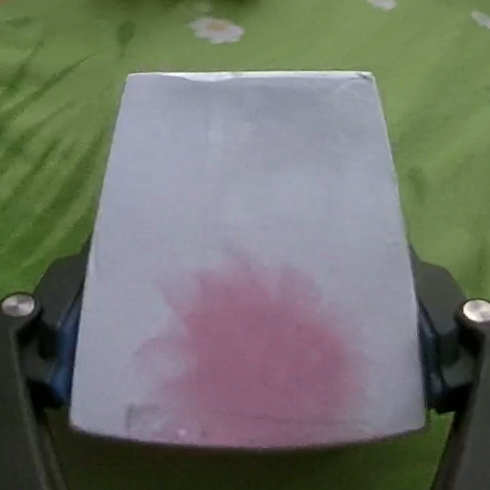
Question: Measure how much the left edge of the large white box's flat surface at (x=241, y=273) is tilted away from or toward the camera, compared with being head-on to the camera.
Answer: away from the camera by 1°

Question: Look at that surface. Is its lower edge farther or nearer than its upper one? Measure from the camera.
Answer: nearer

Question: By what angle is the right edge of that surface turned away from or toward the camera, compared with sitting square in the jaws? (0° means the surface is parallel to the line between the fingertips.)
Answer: 0°

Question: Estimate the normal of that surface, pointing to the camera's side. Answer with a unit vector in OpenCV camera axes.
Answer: [-0.01, -0.36, -0.93]

